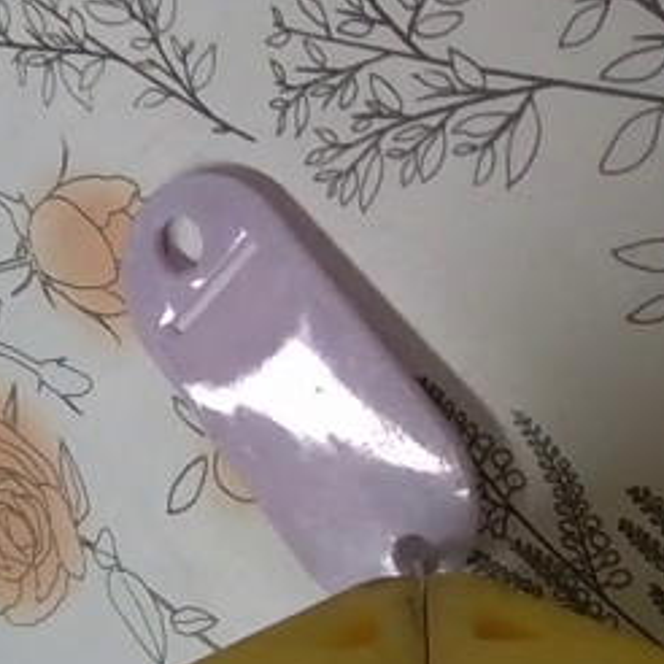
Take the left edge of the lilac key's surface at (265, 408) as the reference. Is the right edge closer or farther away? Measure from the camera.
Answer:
Closer.
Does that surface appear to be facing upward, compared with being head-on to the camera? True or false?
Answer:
False.
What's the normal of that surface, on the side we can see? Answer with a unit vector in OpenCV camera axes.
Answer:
(-0.51, 0.22, -0.83)
